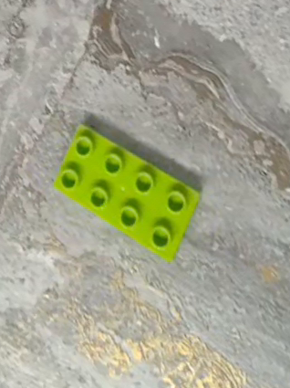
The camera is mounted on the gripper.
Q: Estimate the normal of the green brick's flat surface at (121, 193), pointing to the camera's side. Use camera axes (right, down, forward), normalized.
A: (-0.17, 0.05, -0.98)
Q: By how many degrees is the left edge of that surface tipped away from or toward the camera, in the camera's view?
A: 12° away from the camera
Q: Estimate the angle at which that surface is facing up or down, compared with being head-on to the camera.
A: 3° down
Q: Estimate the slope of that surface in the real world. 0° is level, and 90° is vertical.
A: 2°
